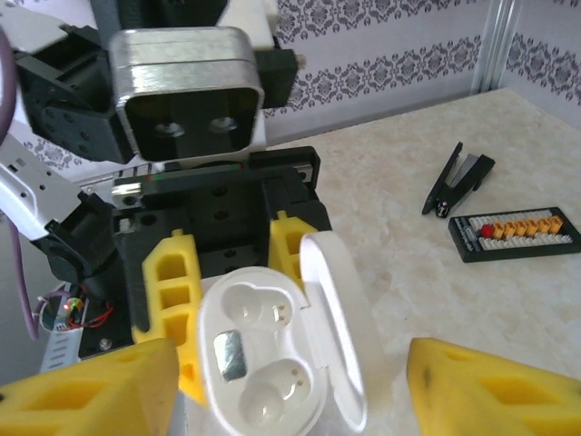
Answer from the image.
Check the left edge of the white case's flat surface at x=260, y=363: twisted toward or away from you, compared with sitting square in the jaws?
toward

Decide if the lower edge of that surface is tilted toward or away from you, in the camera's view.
toward

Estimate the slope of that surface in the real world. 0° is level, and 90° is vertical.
22 degrees

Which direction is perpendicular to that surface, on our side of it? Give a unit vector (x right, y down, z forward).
x=0.14, y=-0.50, z=-0.85

